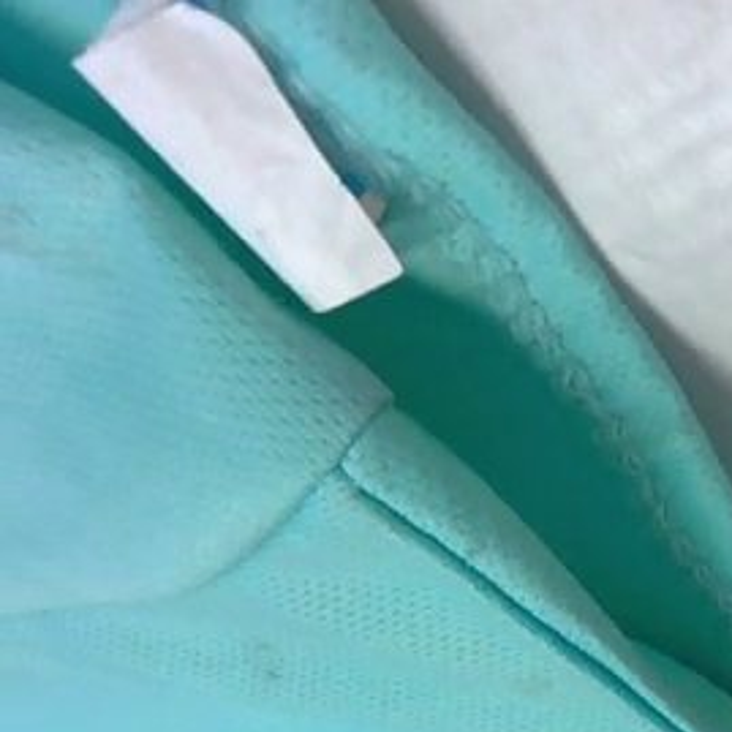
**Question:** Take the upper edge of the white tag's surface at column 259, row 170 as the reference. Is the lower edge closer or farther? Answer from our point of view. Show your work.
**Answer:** Normal (right, down, forward): x=-0.34, y=0.49, z=-0.80
Result: Farther.

